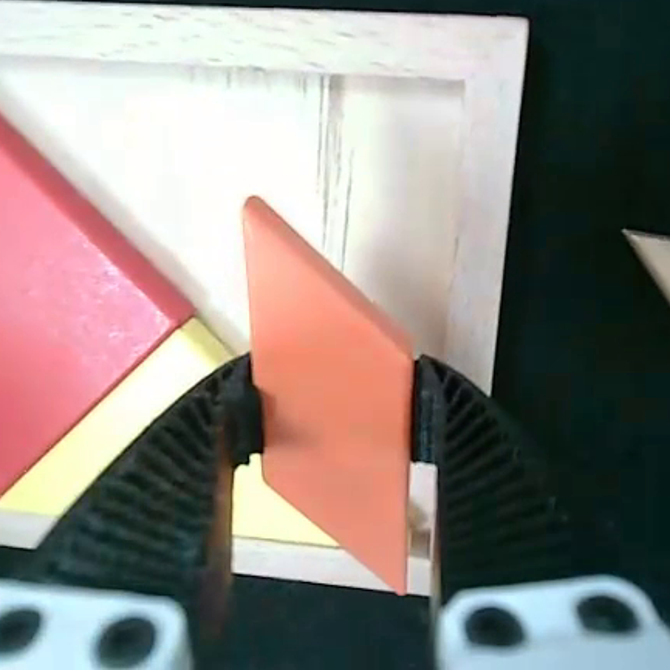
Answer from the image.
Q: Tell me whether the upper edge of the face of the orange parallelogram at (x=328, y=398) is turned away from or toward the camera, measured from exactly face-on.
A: Toward the camera.
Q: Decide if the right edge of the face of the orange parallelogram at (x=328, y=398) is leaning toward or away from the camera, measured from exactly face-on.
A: Toward the camera.
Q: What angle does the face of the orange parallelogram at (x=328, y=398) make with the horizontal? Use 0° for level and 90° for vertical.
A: 11°.
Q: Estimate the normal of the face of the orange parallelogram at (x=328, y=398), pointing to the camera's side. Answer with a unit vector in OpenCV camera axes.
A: [-0.30, 0.43, -0.85]
